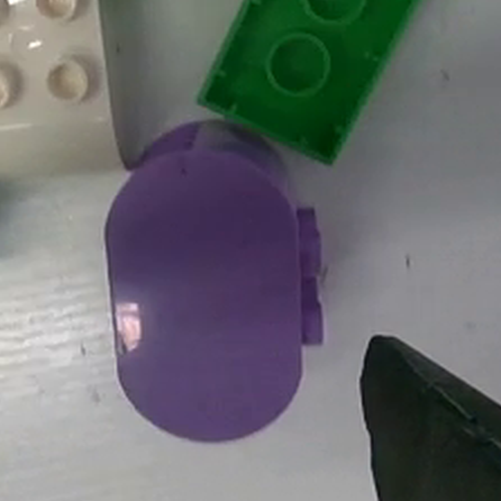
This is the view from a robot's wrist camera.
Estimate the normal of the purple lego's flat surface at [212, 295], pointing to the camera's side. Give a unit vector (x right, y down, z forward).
[-0.01, 0.28, -0.96]
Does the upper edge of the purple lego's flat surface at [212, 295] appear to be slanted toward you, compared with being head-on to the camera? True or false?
True.
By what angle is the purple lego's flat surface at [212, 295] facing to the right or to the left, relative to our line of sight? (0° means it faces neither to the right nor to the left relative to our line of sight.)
3° left.
